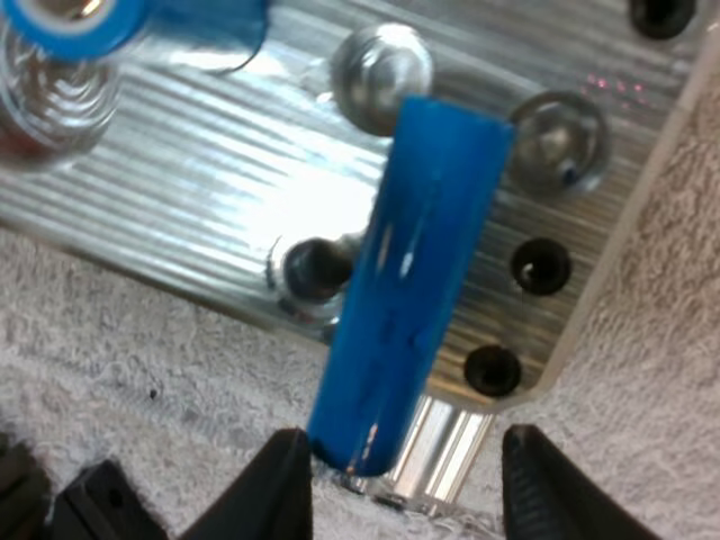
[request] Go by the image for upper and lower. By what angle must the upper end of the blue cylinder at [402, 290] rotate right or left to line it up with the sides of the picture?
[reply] Turn it 19 degrees left.
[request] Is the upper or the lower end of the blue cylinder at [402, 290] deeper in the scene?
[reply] Lower.
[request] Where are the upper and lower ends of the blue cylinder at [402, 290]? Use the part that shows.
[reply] [464, 109] and [340, 470]
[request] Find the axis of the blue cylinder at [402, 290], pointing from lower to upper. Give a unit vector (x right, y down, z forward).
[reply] x=0.29, y=-0.91, z=-0.30
